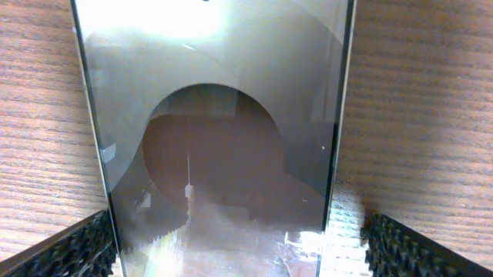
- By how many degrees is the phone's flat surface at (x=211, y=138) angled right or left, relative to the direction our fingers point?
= 1° left
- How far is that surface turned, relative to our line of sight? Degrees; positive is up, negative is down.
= -19
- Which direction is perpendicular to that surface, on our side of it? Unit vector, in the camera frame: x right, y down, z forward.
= x=-0.03, y=0.32, z=-0.95
